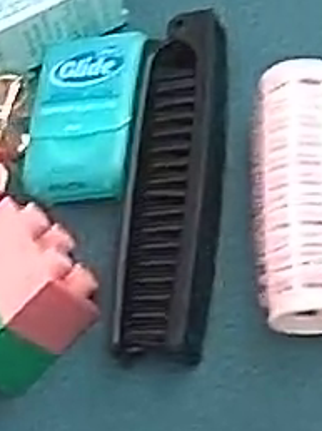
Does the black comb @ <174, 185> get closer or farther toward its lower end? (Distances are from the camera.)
closer
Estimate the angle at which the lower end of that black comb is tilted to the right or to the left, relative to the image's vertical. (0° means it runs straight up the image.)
left by 5°
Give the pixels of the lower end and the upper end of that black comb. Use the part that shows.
<164, 363> and <197, 8>
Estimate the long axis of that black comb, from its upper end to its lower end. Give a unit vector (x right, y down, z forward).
x=-0.09, y=0.93, z=-0.35
